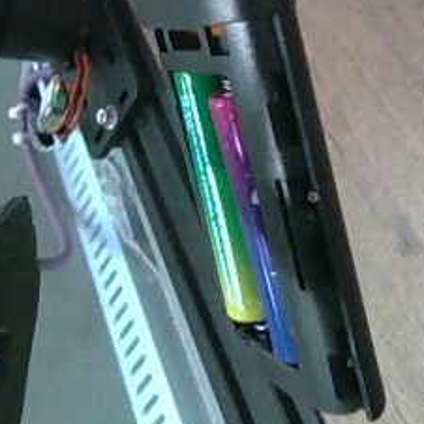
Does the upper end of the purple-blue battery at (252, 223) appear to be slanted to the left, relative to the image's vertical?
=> yes
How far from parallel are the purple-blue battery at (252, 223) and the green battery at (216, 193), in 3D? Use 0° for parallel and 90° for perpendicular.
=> 1 degree
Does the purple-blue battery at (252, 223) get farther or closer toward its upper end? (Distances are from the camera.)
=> closer
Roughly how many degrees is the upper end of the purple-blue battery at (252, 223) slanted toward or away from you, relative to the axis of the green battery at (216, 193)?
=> toward me by 1 degree
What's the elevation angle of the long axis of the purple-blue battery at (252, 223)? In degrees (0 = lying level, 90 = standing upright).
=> 21 degrees
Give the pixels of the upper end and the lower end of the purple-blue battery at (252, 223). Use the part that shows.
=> (219, 93) and (289, 366)
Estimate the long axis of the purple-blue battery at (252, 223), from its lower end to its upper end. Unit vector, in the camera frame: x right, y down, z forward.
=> x=-0.26, y=-0.92, z=-0.29
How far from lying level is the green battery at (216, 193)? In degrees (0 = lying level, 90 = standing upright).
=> 20 degrees
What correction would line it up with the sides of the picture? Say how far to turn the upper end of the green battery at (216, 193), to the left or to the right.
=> turn it to the right by 14 degrees
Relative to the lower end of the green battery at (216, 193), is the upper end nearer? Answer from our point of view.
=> yes
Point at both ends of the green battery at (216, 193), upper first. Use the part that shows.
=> (185, 71) and (249, 324)
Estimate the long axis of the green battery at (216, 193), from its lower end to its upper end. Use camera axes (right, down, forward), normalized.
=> x=-0.26, y=-0.93, z=-0.27
